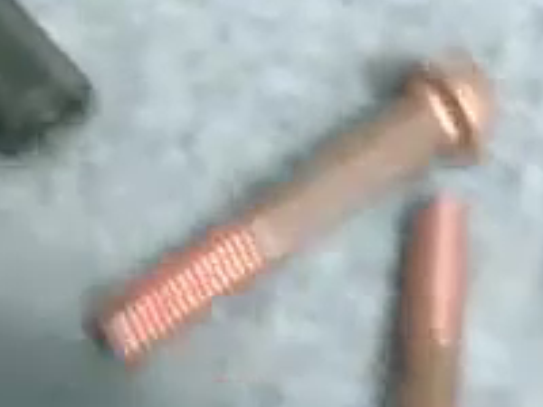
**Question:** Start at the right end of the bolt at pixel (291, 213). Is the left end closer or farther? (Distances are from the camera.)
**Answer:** Closer

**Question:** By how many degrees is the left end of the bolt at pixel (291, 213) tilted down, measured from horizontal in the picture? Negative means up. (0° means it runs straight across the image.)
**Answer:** 35

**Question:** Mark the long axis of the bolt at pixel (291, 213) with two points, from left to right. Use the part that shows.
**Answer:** (100, 344) and (486, 77)

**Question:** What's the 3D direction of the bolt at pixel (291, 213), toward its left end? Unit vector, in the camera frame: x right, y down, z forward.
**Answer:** [-0.77, 0.52, -0.36]

